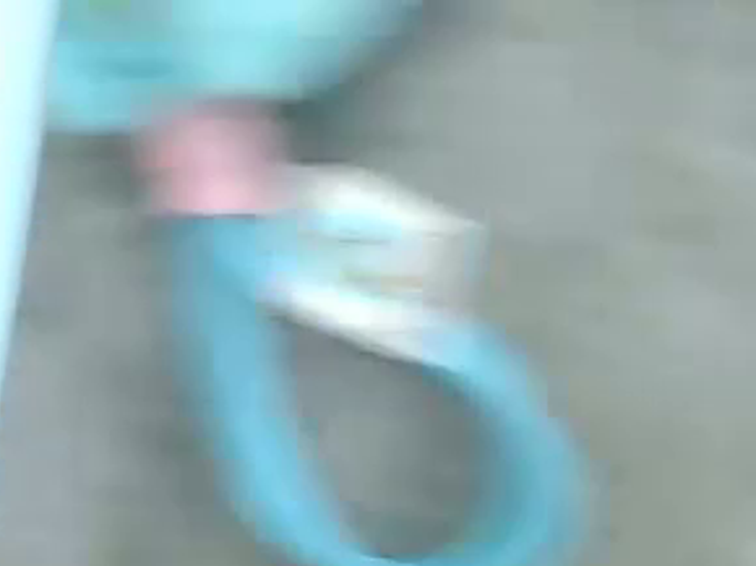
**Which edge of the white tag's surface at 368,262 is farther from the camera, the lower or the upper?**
upper

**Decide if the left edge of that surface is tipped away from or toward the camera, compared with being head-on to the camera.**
toward

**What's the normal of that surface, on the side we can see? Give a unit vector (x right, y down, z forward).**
[0.50, -0.13, -0.86]

